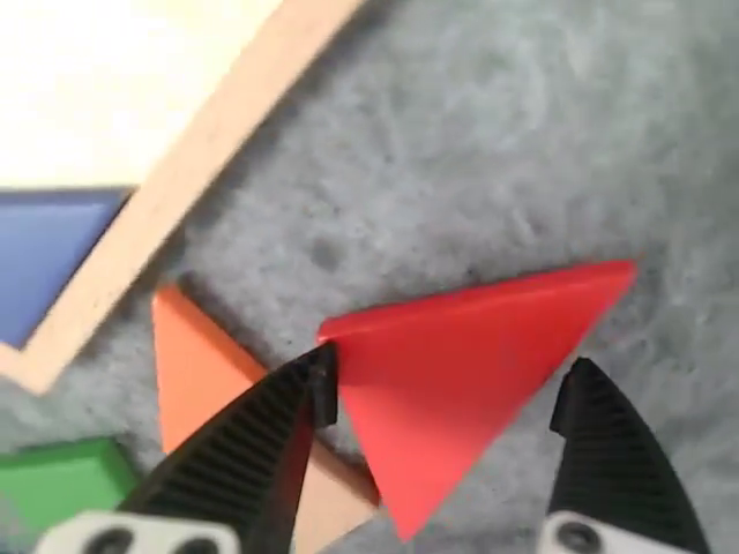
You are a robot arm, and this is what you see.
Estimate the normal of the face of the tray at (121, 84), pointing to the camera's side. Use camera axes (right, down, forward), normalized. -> [-0.08, 0.46, -0.88]
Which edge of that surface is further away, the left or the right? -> Left
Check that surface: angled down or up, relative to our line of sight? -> Down
